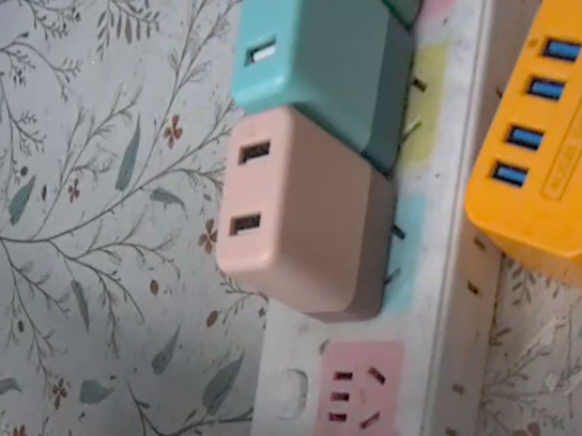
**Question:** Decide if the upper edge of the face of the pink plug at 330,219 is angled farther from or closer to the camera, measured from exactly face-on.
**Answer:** Farther.

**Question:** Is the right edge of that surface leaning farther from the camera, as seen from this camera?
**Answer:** Yes.

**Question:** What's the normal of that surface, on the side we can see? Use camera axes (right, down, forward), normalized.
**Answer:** (0.68, -0.16, -0.72)

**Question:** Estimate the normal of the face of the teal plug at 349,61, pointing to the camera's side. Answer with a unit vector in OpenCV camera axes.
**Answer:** (0.68, -0.16, -0.72)

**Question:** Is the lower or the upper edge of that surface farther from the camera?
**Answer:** Upper.

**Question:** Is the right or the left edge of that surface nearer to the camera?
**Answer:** Left.

